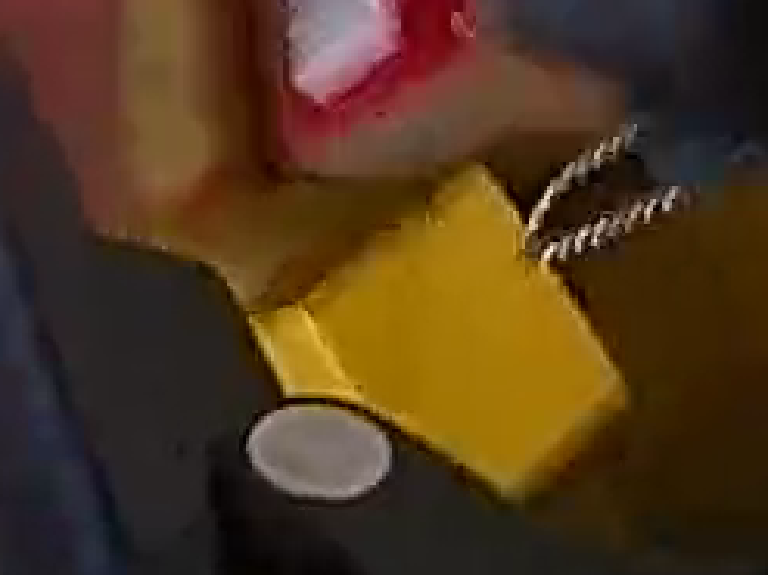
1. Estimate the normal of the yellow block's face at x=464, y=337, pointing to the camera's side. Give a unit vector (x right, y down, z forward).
(0.48, -0.21, -0.85)
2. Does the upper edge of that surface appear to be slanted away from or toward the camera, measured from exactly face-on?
away from the camera
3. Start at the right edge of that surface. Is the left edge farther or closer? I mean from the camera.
closer
